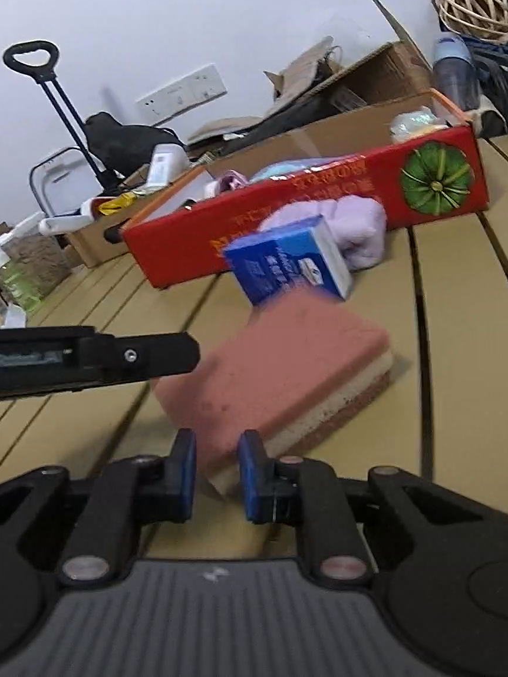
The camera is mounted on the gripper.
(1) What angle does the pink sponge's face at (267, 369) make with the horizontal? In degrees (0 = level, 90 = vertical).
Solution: 6°
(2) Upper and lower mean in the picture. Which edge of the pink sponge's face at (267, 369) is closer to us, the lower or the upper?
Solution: the lower edge
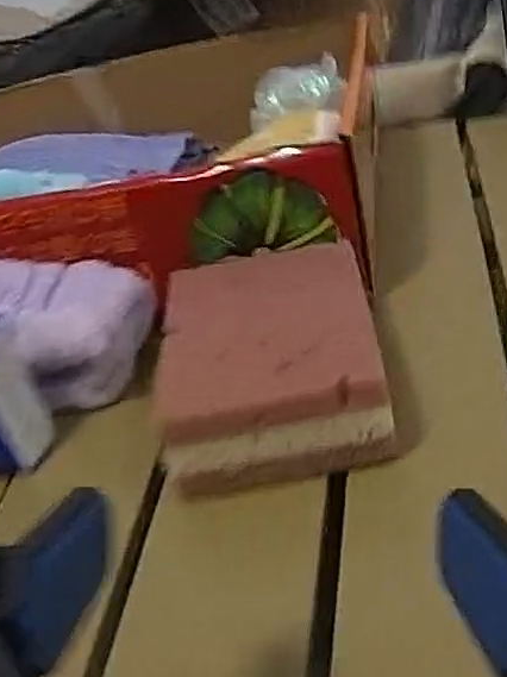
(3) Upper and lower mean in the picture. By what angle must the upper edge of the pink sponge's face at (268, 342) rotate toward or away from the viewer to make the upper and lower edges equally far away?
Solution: turn it 57° toward the viewer
